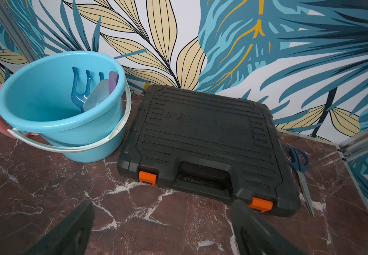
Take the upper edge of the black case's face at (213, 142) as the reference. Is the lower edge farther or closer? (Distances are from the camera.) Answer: closer
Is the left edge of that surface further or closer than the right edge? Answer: closer
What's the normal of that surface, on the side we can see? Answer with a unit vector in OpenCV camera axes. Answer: x=0.16, y=-0.62, z=-0.76
